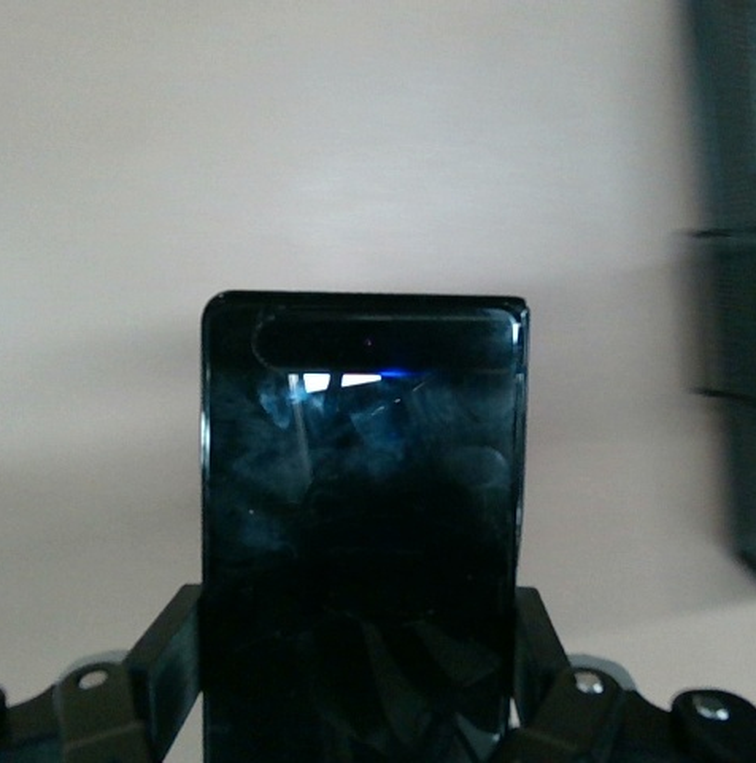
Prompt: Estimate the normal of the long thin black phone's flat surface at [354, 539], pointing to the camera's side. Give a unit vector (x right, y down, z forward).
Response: (-0.05, 0.06, -1.00)

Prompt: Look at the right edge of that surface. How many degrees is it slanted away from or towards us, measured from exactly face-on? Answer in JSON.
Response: {"direction": "towards", "degrees": 5}

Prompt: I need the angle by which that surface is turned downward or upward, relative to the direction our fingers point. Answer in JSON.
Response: {"direction": "up", "degrees": 3}

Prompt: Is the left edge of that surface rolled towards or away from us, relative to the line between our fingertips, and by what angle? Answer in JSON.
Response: {"direction": "away", "degrees": 1}

